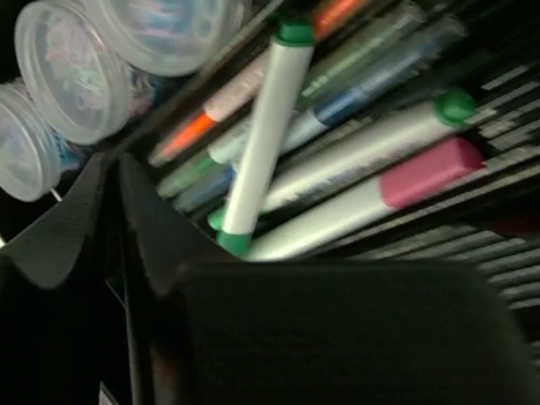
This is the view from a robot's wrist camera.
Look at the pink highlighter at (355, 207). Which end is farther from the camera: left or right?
left
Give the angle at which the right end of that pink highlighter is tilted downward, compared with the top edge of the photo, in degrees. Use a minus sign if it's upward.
-27
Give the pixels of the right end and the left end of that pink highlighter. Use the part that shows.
(474, 146) and (248, 262)
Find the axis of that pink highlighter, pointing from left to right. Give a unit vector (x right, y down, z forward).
[0.60, -0.39, -0.70]
